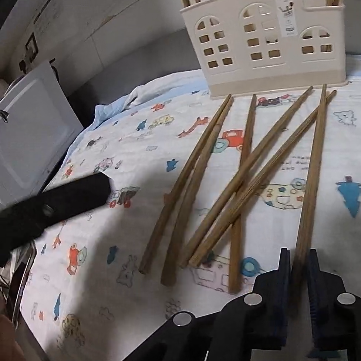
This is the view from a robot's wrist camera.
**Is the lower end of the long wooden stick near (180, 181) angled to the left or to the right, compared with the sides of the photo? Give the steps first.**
Ends: lower (143, 273); upper (230, 95)
Result: Left.

